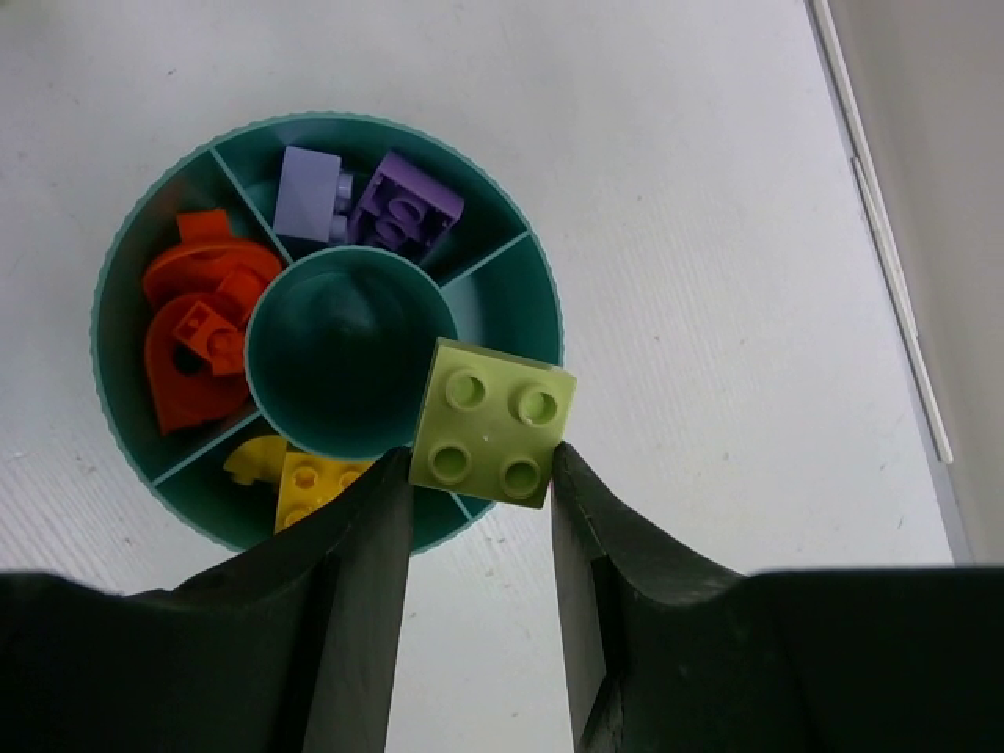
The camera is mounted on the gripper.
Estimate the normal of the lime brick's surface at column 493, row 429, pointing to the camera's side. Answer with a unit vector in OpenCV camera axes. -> x=0.10, y=0.12, z=-0.99
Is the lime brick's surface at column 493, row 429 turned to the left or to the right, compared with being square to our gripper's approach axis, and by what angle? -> 9 deg to the right
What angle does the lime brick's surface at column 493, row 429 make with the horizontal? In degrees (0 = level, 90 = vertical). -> 12 deg
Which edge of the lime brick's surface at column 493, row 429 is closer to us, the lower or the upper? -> the upper edge
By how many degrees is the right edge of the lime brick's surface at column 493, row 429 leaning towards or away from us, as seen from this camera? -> 5 deg away from us
